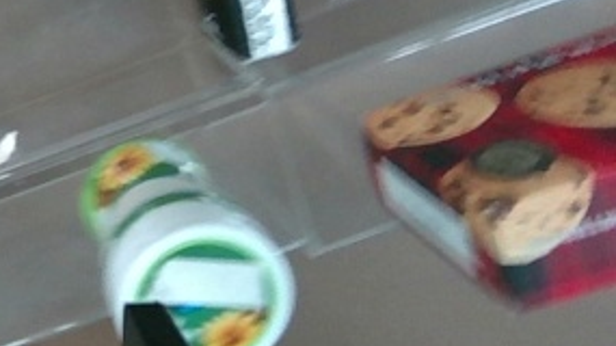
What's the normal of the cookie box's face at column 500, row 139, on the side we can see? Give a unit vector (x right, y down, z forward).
[-0.22, -0.83, -0.51]
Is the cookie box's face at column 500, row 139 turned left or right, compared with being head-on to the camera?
left
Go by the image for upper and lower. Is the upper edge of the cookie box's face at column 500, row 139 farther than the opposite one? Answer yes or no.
yes
